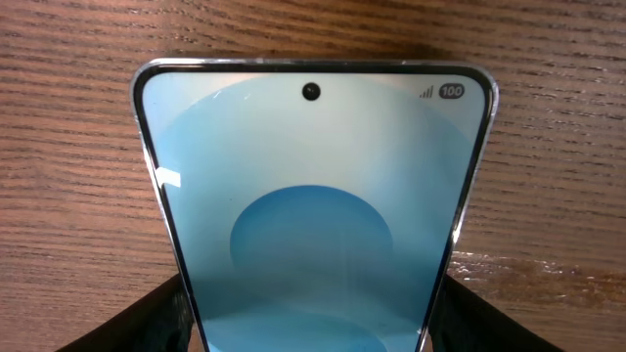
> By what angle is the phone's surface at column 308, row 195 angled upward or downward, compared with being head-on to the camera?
32° down
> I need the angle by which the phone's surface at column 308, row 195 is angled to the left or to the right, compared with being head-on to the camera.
1° left
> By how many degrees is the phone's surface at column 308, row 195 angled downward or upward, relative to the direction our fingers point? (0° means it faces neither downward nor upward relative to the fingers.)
2° down
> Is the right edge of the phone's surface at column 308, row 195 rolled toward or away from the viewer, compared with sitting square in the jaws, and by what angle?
0°
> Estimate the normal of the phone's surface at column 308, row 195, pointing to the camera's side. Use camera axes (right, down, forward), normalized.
(-0.01, 0.47, -0.88)
